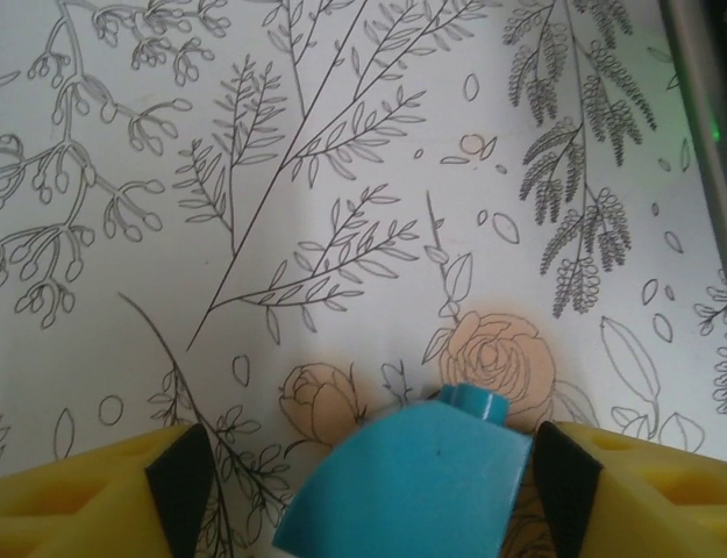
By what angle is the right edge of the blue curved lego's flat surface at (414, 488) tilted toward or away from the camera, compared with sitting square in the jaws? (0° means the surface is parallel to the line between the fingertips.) 1° away
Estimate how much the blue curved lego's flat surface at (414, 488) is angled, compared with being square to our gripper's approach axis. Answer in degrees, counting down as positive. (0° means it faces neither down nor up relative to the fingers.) -39
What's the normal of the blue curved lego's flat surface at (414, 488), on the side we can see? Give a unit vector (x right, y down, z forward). [0.00, -0.23, -0.97]
